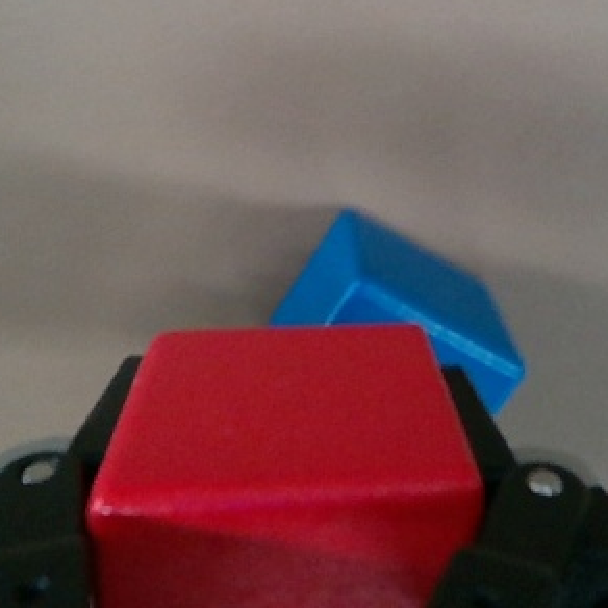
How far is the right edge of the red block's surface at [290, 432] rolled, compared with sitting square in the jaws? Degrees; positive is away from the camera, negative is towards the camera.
2
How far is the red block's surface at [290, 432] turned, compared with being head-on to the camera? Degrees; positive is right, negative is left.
-1
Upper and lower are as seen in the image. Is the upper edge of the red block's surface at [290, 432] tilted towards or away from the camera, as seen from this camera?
away
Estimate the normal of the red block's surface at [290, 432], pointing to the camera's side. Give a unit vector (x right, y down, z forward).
(0.00, -0.87, -0.49)
